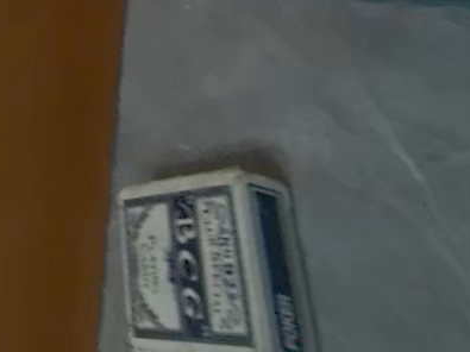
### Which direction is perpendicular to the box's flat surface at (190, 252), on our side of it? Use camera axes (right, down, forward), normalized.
[-0.80, -0.18, -0.57]

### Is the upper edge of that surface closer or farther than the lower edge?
Farther

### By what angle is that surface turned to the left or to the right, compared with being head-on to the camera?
56 degrees left

